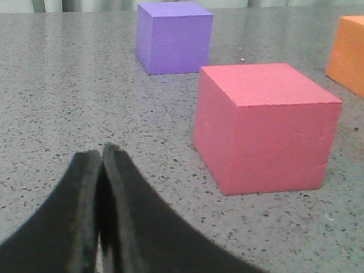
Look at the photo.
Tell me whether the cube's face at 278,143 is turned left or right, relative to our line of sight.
Right
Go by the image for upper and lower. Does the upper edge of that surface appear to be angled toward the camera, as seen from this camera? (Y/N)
Y
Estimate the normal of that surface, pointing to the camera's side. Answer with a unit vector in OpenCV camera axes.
[0.26, 0.51, -0.82]
